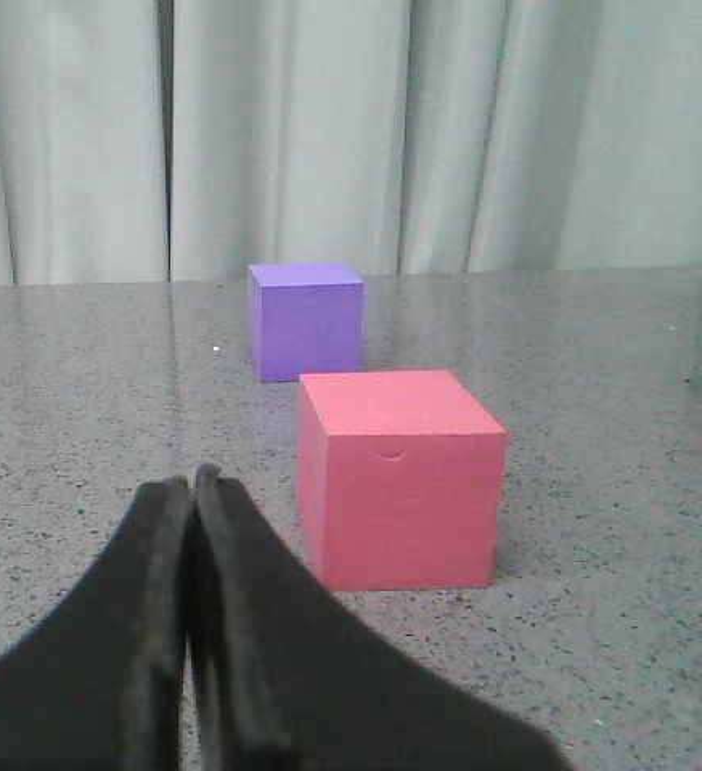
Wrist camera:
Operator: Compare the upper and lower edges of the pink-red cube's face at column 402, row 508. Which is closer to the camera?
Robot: upper
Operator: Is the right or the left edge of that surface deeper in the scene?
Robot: right
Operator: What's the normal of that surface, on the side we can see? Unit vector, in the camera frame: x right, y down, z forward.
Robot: x=0.18, y=0.38, z=-0.91
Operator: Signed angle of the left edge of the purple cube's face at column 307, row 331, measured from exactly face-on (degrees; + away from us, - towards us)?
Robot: -12
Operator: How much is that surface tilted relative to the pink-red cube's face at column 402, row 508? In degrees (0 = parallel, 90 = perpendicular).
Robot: 4°
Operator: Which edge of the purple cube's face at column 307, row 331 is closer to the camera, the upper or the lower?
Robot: upper
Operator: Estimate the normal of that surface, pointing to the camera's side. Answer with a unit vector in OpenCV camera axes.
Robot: x=0.24, y=0.36, z=-0.90
